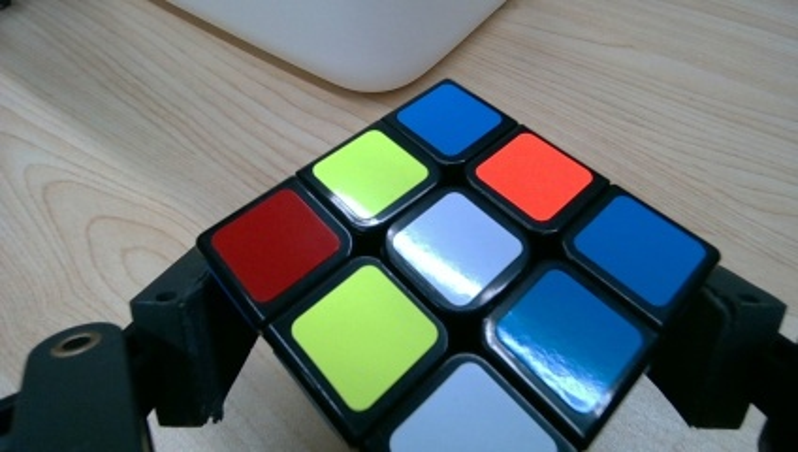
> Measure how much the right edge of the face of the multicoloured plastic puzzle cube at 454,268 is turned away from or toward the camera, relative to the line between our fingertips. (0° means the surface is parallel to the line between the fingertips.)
toward the camera by 1°
